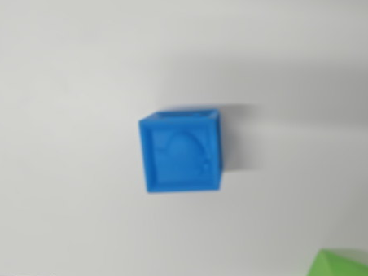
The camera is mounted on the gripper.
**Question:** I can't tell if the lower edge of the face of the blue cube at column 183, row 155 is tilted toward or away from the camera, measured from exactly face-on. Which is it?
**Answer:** away

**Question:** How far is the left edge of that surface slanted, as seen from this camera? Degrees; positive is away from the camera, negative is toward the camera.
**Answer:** 7

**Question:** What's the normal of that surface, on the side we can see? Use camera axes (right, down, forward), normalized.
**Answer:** x=-0.12, y=0.17, z=-0.98

